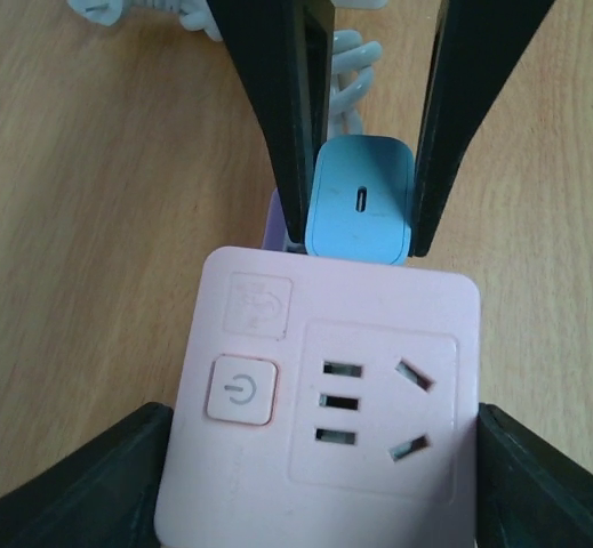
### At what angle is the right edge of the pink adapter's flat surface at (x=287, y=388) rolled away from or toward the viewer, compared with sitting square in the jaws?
0°

